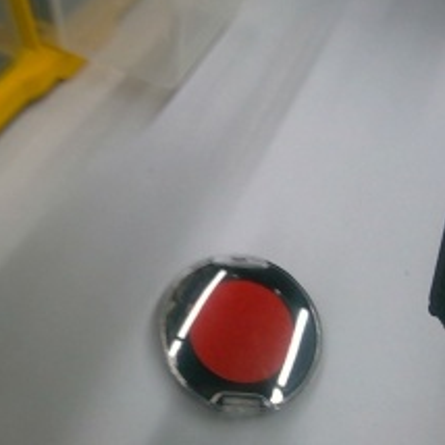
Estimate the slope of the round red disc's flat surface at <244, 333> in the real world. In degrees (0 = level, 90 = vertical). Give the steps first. Normal (right, down, forward): (0.11, -0.52, -0.85)
Up: (0.09, -0.53, -0.84)
Result: 1°
